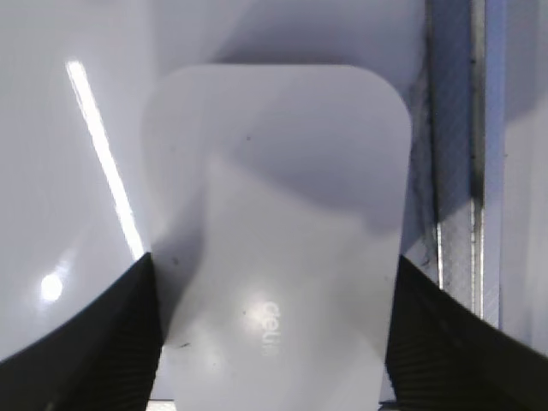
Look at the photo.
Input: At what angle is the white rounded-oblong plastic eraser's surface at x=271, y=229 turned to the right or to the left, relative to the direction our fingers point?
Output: Left by 4°.
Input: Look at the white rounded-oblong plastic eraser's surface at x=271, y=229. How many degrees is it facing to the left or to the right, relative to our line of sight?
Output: Left by 3°.
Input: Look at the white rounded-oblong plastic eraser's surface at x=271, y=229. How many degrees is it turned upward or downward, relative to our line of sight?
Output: Down by 24°.
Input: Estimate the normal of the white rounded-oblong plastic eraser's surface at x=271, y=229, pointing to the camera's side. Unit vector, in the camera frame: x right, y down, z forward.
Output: x=-0.04, y=0.35, z=-0.93
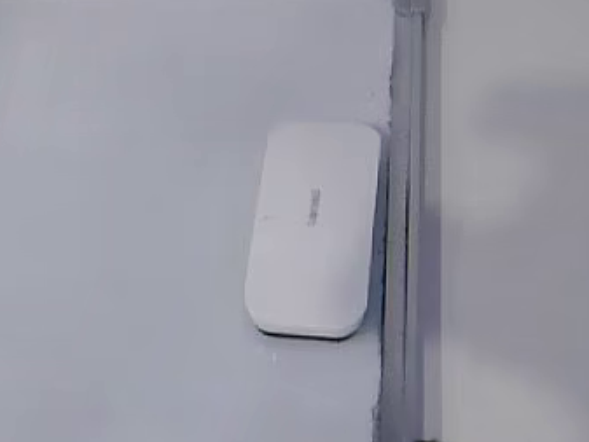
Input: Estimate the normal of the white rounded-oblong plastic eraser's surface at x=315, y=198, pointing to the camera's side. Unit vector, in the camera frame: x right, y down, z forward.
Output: x=-0.02, y=-0.60, z=-0.80
